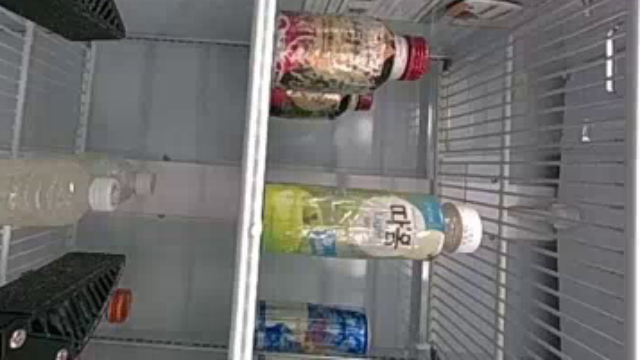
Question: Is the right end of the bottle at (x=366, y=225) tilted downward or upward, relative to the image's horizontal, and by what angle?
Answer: 3° down.

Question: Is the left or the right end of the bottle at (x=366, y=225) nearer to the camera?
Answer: Left.

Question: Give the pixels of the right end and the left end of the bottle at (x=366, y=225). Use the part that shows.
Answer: (x=481, y=231) and (x=263, y=220)

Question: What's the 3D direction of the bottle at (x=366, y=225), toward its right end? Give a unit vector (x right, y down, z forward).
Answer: (0.99, 0.04, 0.12)

